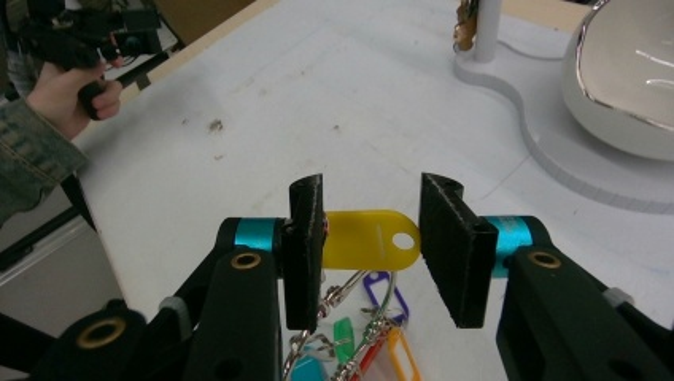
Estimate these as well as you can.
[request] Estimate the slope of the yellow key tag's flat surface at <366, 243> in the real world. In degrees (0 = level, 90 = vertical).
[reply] 45°.
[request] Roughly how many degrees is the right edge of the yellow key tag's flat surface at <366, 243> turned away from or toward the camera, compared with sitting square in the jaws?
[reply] 7° toward the camera.
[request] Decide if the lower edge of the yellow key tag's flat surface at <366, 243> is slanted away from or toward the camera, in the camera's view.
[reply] Away from the camera.
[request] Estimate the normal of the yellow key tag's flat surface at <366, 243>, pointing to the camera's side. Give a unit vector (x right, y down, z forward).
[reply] x=-0.12, y=0.18, z=-0.98
